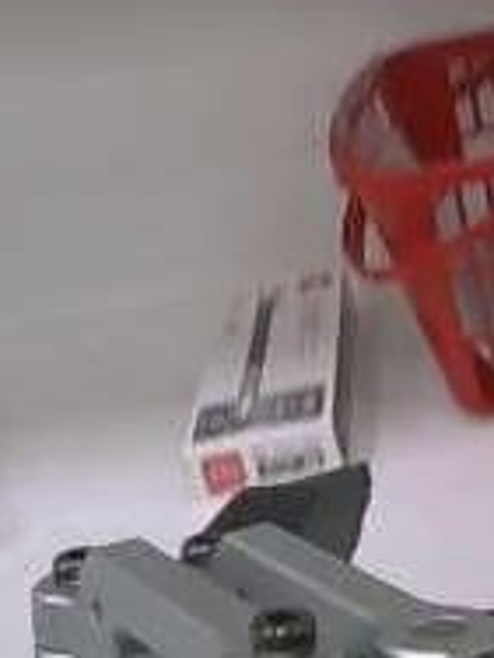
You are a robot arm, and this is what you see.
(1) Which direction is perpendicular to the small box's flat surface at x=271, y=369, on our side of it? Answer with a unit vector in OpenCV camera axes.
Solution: (-0.25, -0.87, -0.41)
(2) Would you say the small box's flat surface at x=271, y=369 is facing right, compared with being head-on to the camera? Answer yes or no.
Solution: No.
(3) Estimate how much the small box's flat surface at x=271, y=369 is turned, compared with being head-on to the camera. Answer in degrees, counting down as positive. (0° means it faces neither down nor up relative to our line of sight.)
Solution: -63
